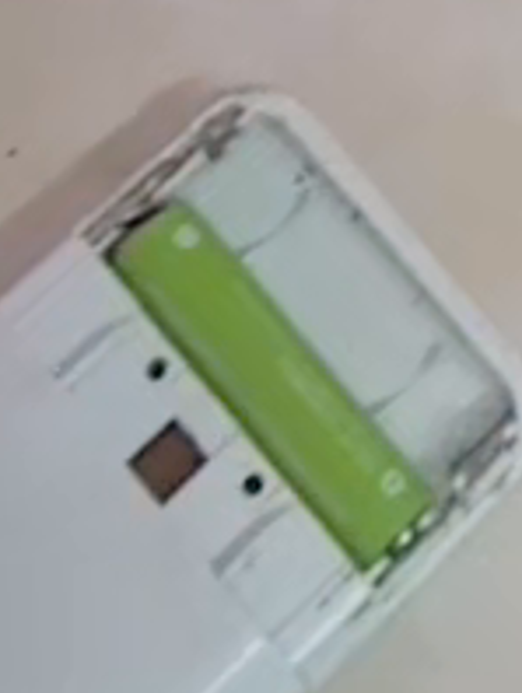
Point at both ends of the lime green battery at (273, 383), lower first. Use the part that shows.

(408, 544) and (138, 222)

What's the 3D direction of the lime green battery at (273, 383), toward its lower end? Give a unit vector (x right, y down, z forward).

[0.66, 0.74, -0.16]

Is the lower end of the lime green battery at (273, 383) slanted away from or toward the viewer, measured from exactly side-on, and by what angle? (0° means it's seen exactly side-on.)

Toward by 9 degrees.

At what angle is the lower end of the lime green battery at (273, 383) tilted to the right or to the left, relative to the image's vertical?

Right by 40 degrees.

